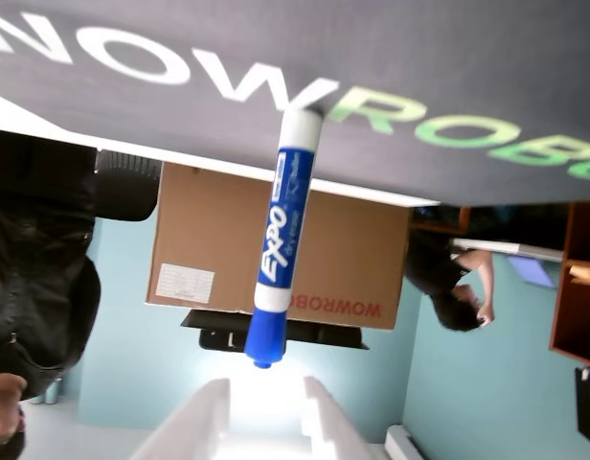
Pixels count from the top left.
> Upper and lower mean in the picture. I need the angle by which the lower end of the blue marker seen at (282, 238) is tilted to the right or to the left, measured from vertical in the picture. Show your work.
Ends: lower (262, 367); upper (303, 109)
Result: 9° left
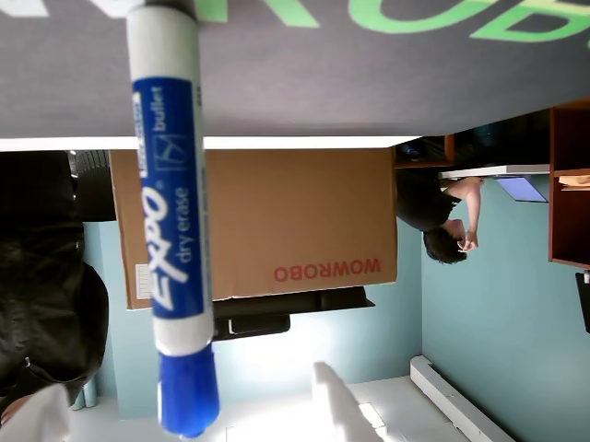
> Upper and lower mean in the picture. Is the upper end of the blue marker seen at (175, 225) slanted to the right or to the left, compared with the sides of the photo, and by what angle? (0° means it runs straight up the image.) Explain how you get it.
Ends: upper (159, 6); lower (191, 438)
Result: 4° left
